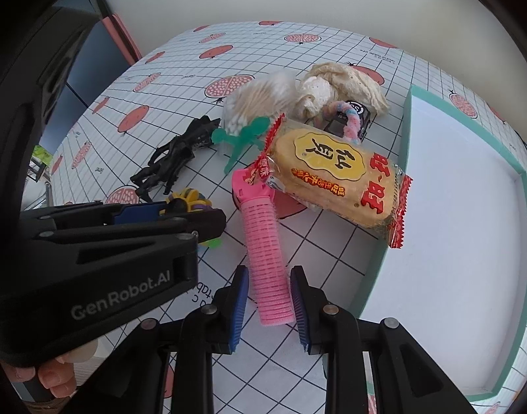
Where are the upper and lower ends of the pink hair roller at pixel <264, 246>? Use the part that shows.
<250, 167> and <280, 325>
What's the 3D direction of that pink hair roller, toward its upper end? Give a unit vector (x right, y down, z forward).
(-0.18, -0.94, 0.29)
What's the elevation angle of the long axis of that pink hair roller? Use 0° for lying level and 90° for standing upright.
8°
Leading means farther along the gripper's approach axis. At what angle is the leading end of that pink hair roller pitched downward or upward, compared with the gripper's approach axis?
61° up
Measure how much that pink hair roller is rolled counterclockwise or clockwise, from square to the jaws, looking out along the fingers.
12° CCW
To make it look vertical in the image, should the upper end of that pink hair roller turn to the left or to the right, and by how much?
Turn it 11° right
